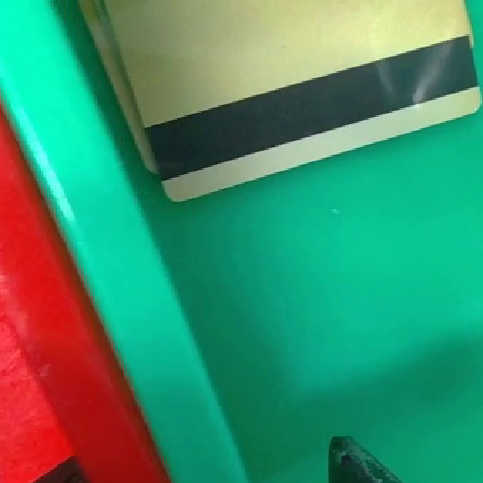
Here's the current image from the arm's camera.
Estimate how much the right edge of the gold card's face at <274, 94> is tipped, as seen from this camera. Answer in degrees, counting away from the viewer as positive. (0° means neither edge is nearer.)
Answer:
13
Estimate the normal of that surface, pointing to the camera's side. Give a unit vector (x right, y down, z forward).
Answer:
(0.18, 0.06, -0.98)
